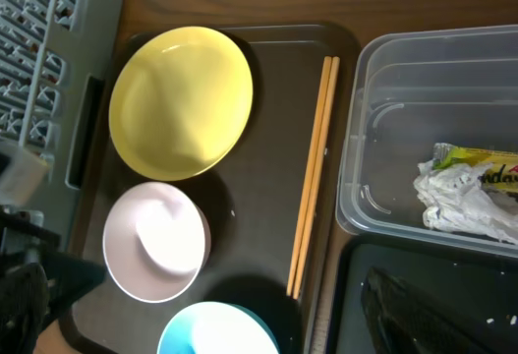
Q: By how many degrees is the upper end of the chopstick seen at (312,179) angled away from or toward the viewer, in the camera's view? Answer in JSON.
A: {"direction": "away", "degrees": 9}
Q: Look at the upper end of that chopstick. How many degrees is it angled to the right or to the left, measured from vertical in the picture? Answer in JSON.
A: {"direction": "right", "degrees": 9}
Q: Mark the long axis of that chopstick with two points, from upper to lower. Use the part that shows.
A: (331,57) and (292,298)
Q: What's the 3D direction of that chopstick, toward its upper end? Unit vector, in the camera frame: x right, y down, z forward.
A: [0.17, -0.98, 0.11]
